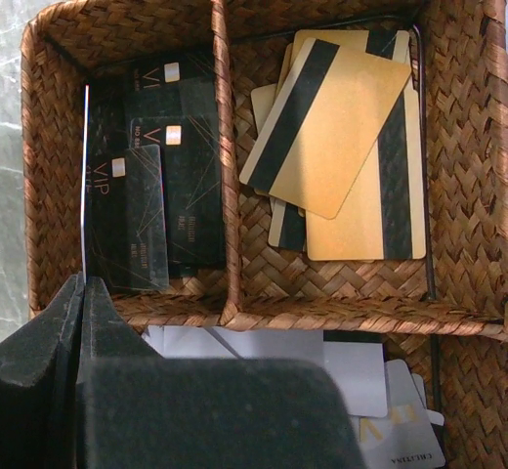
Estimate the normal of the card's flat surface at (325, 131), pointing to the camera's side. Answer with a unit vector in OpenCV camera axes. x=0.00, y=0.00, z=-1.00
